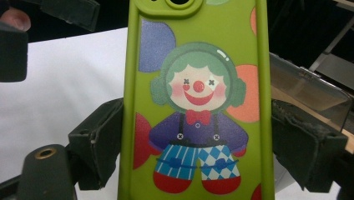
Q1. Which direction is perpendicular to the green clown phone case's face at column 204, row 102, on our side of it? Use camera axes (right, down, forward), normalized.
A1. x=-0.05, y=-0.11, z=-0.99

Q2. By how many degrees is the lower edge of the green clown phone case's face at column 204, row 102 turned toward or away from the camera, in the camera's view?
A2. 6 deg toward.

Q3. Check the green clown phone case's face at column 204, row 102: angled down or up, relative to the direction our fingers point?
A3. Up.

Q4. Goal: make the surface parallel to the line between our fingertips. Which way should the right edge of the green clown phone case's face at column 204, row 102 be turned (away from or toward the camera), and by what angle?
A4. Turn it 3 deg away from the camera.

